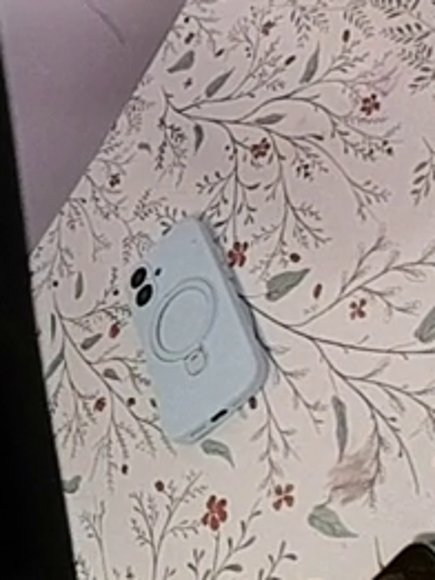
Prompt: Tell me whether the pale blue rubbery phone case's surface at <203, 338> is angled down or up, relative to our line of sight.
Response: up

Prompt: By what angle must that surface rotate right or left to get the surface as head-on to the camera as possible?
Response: turn it 42 degrees right

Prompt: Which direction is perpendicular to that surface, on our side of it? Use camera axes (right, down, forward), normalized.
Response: x=-0.62, y=-0.39, z=-0.68

